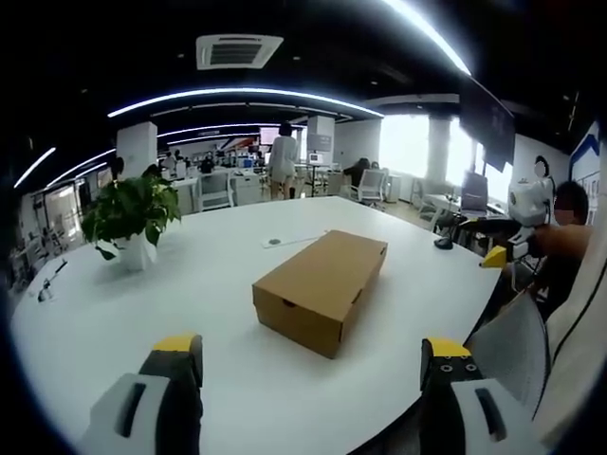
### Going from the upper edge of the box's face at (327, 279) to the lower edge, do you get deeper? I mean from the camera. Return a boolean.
False

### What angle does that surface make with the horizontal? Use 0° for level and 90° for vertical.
0 deg.

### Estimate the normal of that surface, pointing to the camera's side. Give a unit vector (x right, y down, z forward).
x=0.01, y=-0.94, z=-0.34

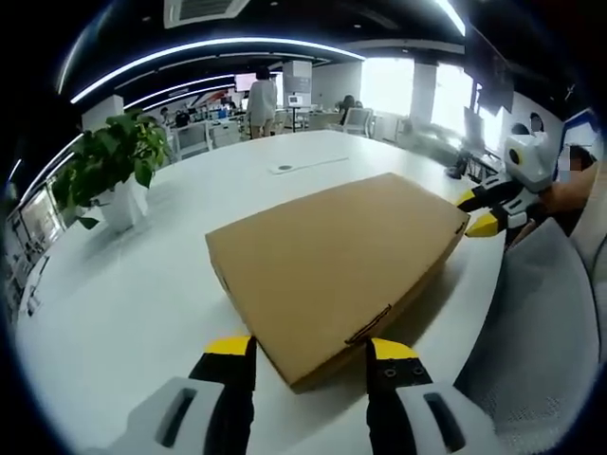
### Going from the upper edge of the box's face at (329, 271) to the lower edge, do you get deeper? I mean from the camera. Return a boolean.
False

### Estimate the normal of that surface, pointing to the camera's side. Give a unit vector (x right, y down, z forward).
x=0.00, y=-0.79, z=-0.62

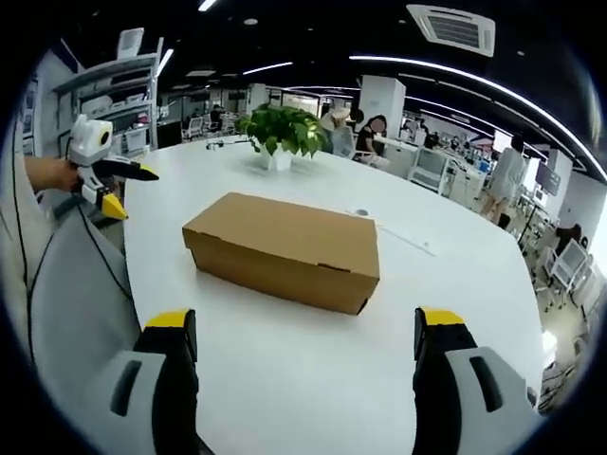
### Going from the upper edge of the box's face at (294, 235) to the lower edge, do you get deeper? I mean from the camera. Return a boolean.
False

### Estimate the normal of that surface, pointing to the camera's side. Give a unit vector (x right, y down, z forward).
x=0.10, y=-0.84, z=-0.54

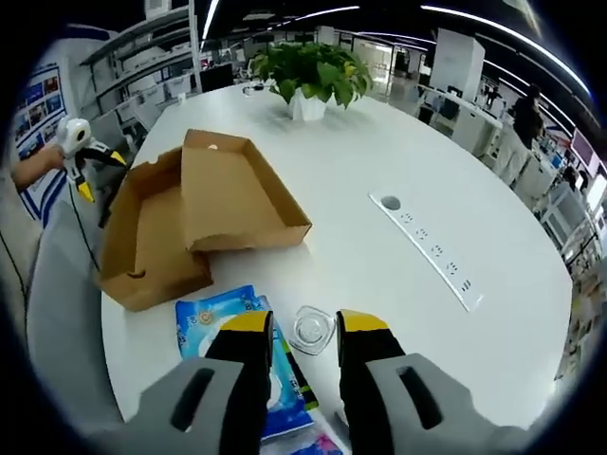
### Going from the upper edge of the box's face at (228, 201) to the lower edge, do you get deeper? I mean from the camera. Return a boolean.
False

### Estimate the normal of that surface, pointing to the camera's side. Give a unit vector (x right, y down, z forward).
x=0.47, y=-0.72, z=-0.52

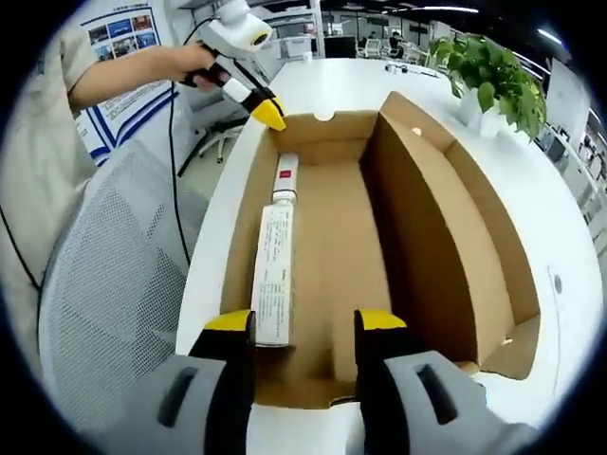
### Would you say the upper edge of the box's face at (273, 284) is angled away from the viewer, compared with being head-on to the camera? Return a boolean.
True

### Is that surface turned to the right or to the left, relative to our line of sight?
Left.

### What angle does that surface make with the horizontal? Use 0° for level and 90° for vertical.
2 deg.

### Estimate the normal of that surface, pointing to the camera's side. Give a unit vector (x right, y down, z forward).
x=-0.10, y=-0.56, z=-0.82

